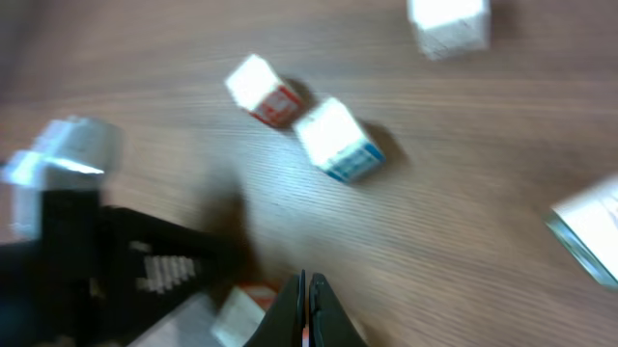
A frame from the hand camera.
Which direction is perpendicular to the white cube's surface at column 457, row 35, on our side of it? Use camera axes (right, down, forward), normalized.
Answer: (-0.04, 0.96, -0.26)
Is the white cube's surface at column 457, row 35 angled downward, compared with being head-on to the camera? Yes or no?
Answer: Yes
